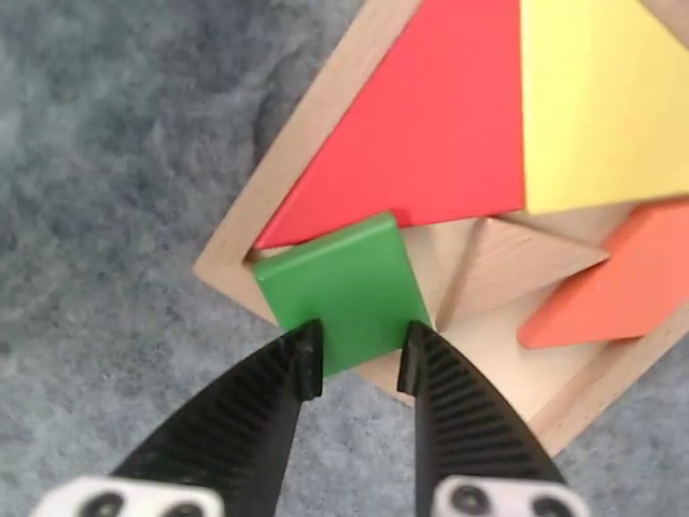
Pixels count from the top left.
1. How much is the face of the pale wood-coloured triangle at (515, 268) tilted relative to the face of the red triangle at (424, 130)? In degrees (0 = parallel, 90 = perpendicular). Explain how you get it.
Normal (right, down, forward): x=-0.09, y=0.36, z=-0.93
Other normal: x=0.00, y=0.33, z=-0.95
Result: 5°
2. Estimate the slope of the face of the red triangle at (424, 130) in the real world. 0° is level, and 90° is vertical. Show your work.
Normal (right, down, forward): x=0.00, y=0.33, z=-0.95
Up: x=-0.01, y=0.33, z=-0.94
Result: 0°
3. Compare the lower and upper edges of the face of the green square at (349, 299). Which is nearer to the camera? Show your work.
Normal (right, down, forward): x=0.01, y=0.37, z=-0.93
Result: the upper edge
